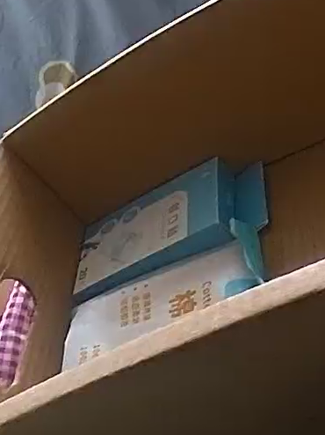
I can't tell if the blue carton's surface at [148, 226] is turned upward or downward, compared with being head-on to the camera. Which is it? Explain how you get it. Normal (right, down, forward): [-0.58, -0.64, -0.50]
Result: Upward.
